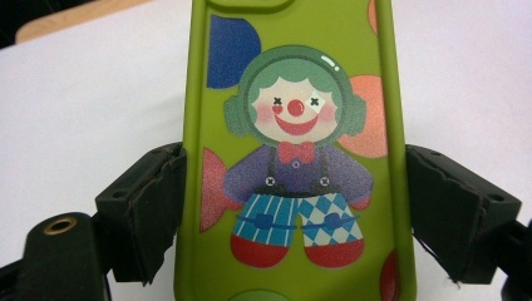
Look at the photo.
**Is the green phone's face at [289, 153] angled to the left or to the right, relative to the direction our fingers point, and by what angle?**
0°

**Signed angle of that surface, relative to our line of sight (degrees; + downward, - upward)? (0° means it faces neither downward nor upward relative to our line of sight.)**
-9

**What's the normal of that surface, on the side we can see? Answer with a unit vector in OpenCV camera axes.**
x=0.00, y=-0.17, z=-0.98

